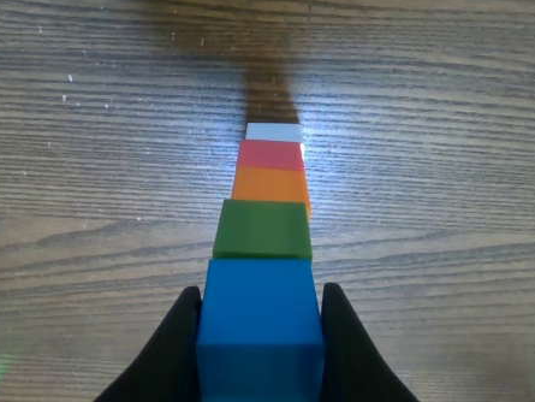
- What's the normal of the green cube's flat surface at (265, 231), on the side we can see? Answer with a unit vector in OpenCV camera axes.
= [0.04, -0.80, -0.59]
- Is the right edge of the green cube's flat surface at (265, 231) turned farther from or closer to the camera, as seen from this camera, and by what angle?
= Farther by 4 degrees
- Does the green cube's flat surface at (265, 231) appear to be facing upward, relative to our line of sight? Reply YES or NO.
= YES
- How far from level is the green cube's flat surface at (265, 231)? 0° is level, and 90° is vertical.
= 83 degrees
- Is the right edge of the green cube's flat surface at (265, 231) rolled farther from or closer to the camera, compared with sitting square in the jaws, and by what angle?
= 0 degrees
